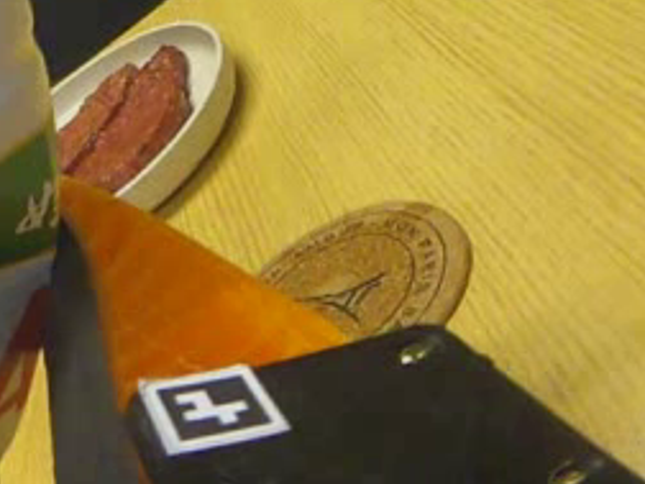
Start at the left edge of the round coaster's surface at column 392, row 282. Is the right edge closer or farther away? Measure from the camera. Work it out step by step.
Normal (right, down, forward): [-0.55, -0.56, -0.62]
Result: Closer
